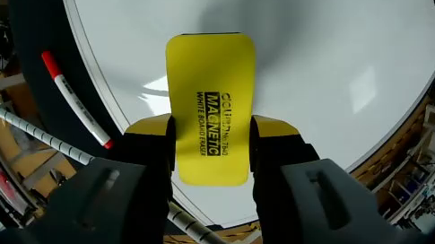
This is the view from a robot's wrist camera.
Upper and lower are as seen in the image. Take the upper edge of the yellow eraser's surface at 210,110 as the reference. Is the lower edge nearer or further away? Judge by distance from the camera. Further away
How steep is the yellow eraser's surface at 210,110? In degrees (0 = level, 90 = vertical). 3 degrees
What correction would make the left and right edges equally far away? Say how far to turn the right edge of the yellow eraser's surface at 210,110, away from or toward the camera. Turn it away from the camera by 5 degrees
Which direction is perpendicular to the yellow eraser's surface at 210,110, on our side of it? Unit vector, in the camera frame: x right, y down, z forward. (-0.04, 0.47, -0.88)
